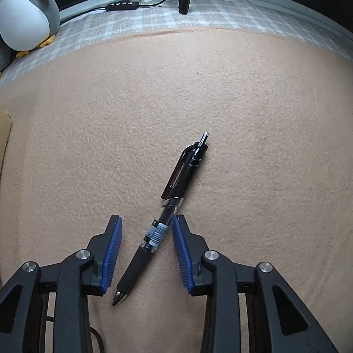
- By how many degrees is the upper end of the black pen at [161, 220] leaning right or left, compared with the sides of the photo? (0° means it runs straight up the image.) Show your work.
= Ends: upper [202, 130]; lower [114, 306]
Result: 26 degrees right
